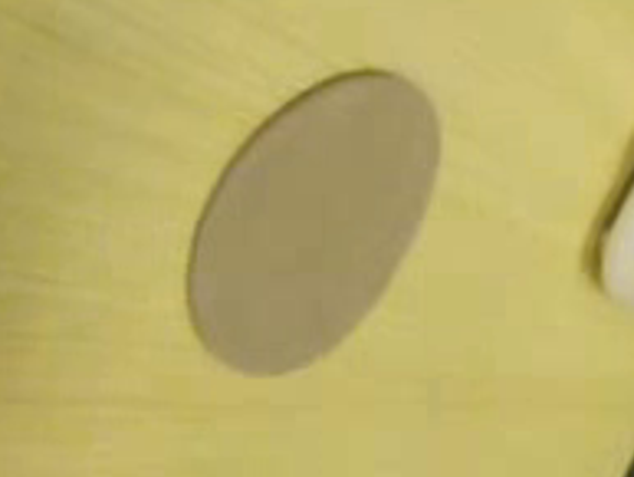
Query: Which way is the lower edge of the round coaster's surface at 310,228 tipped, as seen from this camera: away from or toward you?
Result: away
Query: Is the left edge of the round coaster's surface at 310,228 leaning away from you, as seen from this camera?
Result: nope
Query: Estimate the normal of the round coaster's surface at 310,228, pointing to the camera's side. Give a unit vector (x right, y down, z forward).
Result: x=0.68, y=0.36, z=-0.64
